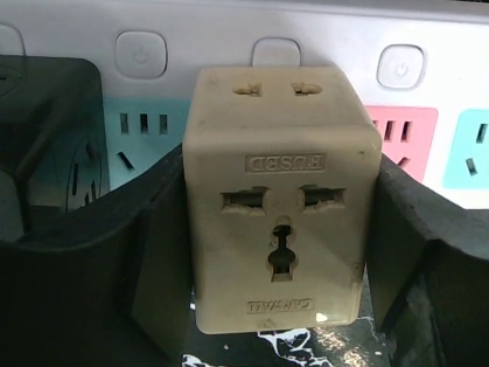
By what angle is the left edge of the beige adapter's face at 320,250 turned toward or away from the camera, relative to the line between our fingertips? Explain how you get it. Normal (right, down, forward): [0.02, 0.56, -0.83]
Line between the fingertips: [1.00, 0.02, -0.09]
Result: 7 deg toward
